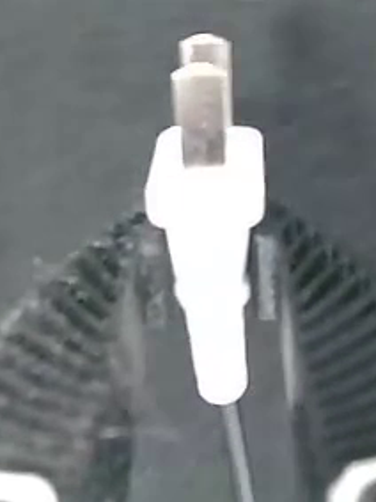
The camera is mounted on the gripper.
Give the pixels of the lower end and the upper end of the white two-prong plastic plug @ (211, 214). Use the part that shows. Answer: (219, 405) and (203, 34)
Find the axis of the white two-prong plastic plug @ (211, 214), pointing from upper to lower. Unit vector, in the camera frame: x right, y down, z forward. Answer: (0.06, 0.90, 0.43)
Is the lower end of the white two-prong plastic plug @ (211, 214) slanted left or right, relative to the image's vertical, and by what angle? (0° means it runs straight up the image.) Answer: Right by 3 degrees.
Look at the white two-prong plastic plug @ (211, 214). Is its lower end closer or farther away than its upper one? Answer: Farther away.
